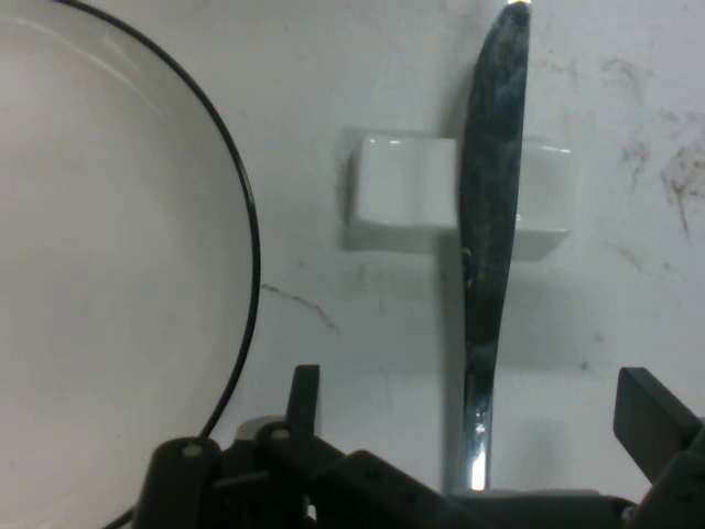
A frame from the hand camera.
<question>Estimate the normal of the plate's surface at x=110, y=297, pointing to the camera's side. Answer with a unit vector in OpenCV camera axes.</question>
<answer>x=0.01, y=-0.10, z=-1.00</answer>
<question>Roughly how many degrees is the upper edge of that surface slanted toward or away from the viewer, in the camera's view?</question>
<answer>Away from the viewer by 3°.</answer>
